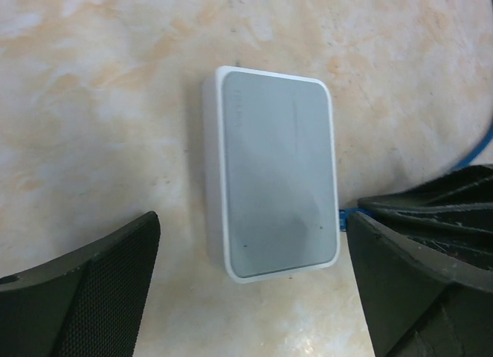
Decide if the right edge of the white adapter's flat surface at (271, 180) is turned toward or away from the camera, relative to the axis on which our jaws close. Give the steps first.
Normal (right, down, forward): (0.45, -0.06, -0.89)
Line between the fingertips: (1.00, 0.00, -0.02)
Result: away
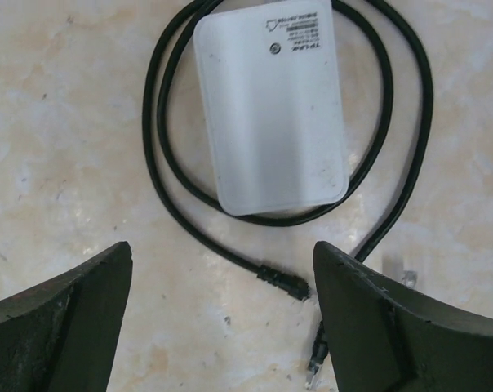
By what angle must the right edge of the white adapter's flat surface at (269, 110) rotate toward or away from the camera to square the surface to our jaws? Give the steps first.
Normal (right, down, forward): (-0.05, 0.17, -0.98)
Line between the fingertips: (1.00, 0.01, 0.05)
Result: turn it 6 degrees away from the camera
